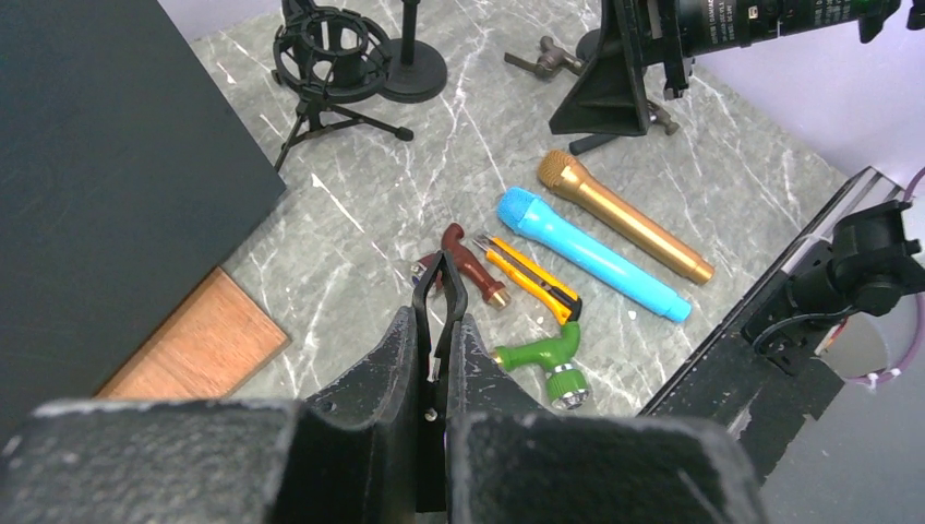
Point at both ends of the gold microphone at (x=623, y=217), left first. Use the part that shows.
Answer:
(x=543, y=158) and (x=708, y=280)
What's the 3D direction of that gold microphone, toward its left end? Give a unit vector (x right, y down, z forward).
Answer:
x=-0.79, y=-0.61, z=0.09
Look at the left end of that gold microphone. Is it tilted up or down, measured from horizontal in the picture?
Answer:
up
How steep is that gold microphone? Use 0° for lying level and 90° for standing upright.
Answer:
5 deg
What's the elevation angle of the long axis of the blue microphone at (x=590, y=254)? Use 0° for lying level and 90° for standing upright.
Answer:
6 deg
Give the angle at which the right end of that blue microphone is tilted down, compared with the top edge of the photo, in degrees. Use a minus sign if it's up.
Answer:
33
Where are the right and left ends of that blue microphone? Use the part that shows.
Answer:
(x=687, y=316) and (x=502, y=198)
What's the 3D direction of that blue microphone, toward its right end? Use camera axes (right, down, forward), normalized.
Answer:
x=0.84, y=0.54, z=-0.03
